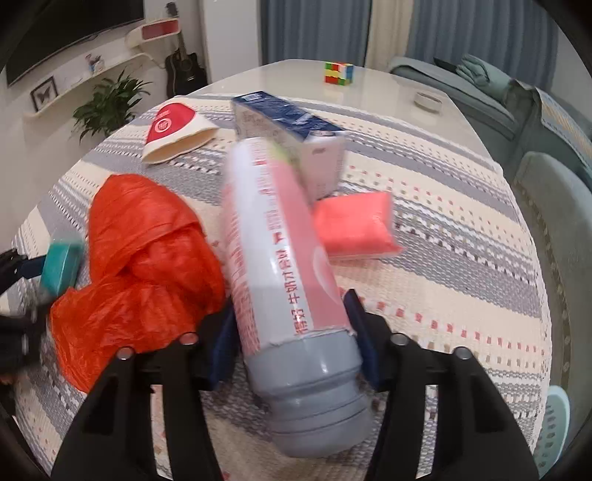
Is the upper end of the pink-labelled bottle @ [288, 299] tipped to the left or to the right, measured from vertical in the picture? Left.
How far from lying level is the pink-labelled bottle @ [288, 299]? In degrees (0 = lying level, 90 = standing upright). 6 deg.
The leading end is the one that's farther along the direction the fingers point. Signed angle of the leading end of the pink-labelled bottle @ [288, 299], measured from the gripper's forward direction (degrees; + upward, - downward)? 43
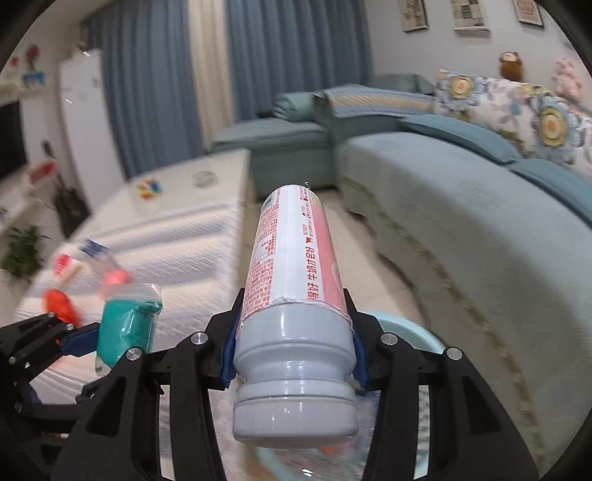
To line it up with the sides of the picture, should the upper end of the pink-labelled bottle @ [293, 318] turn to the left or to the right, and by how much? Turn it right by 2 deg.
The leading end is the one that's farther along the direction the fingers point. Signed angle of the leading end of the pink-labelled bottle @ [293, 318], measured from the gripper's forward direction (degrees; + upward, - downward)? 23
